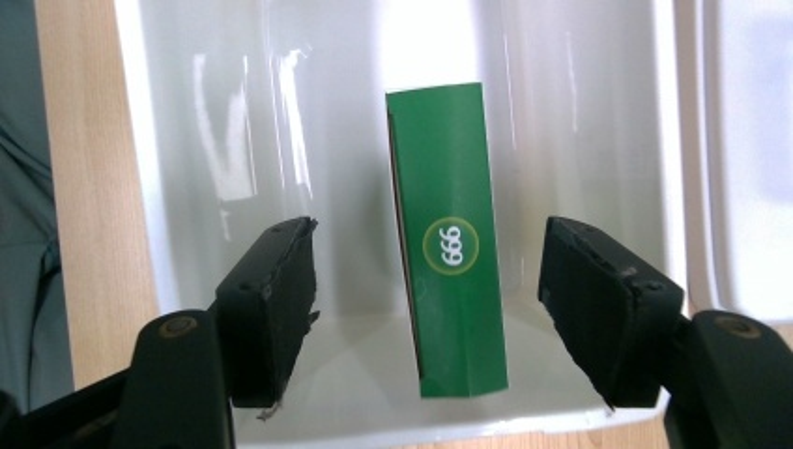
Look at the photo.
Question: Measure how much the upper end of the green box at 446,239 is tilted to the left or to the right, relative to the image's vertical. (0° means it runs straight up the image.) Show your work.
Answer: Ends: upper 435,87; lower 457,396
Result: left by 4 degrees

